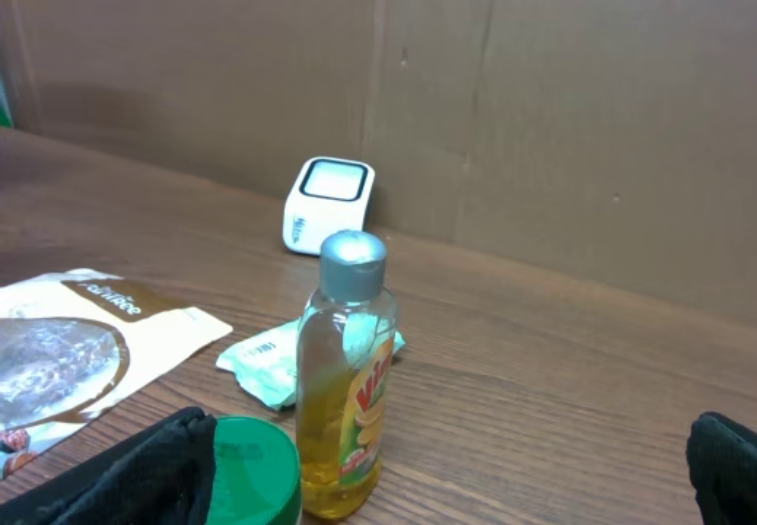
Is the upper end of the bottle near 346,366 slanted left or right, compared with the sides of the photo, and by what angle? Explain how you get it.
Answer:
Ends: upper 360,232; lower 330,518
Result: 6° right
